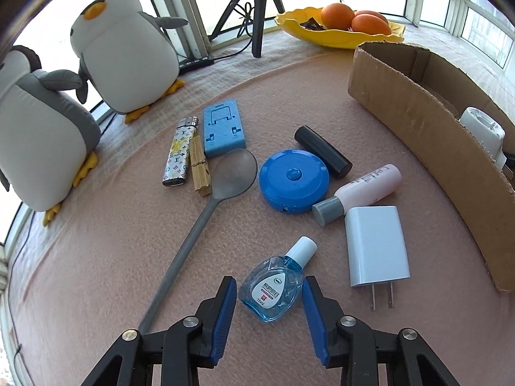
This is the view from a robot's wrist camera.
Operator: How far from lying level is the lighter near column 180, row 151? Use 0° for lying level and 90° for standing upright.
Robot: 0 deg
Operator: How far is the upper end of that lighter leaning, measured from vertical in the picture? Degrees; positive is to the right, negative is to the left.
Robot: 13
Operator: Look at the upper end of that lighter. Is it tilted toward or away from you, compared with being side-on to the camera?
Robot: away
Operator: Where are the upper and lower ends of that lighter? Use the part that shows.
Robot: column 189, row 115 and column 173, row 187
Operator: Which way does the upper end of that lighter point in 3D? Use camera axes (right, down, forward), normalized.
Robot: (-0.04, -0.86, 0.51)
